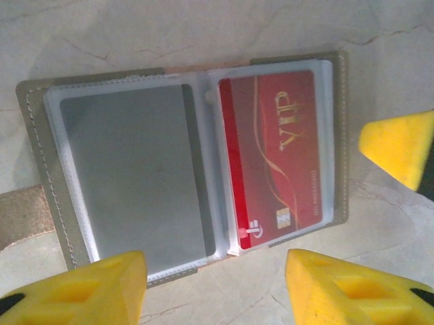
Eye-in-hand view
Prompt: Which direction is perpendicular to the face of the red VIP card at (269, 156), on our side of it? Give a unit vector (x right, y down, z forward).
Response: x=0.37, y=0.15, z=-0.92

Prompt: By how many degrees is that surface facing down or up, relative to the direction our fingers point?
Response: 16° up

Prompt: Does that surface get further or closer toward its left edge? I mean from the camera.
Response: closer

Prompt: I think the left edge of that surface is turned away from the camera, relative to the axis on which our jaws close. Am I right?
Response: no

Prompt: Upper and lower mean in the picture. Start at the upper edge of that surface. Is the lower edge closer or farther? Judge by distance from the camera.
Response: farther

